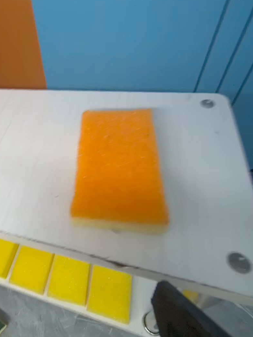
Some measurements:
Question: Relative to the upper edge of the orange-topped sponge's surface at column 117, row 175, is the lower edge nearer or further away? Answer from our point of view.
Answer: Nearer

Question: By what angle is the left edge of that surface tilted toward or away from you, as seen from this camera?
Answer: Toward by 5 degrees

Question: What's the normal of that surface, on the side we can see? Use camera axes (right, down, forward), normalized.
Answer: (0.10, -0.62, -0.78)

